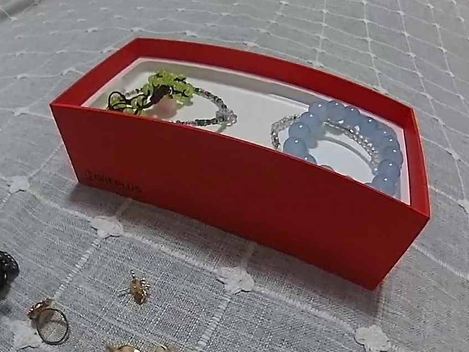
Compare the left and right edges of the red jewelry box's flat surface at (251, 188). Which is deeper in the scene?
Left.
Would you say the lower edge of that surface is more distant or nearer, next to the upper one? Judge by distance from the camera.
More distant.
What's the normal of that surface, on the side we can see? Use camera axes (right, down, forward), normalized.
[-0.33, 0.61, -0.72]
